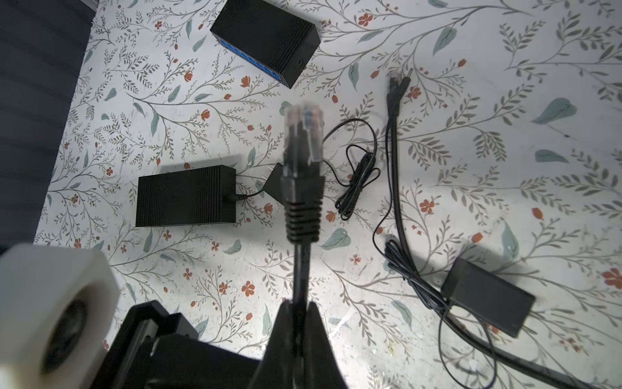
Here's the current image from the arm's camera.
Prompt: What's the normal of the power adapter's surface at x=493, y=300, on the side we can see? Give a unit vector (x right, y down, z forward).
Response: x=-0.25, y=-0.13, z=-0.96

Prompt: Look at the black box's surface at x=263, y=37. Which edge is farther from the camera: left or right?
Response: Left.

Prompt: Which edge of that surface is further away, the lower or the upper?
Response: Upper.

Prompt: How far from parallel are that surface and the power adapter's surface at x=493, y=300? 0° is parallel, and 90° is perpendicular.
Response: 1°.

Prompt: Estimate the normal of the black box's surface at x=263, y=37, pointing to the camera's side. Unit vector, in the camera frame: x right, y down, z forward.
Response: x=-0.26, y=-0.11, z=-0.96

